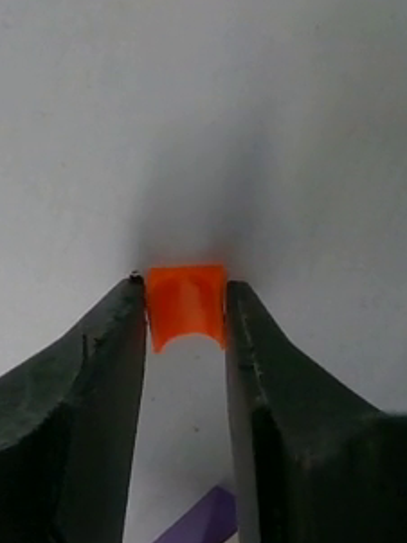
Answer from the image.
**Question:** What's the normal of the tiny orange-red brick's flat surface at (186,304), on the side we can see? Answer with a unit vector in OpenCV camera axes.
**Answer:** [-0.04, 0.39, -0.92]

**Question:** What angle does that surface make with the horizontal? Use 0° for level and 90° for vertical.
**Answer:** 10 degrees.

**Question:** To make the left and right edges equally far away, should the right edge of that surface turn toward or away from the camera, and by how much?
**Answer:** Turn it 4 degrees away from the camera.

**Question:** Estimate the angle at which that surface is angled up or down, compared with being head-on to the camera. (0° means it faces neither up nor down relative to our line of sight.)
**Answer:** 25 degrees down.

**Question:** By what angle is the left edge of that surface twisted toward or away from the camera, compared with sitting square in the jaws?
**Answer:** 1 degree away.

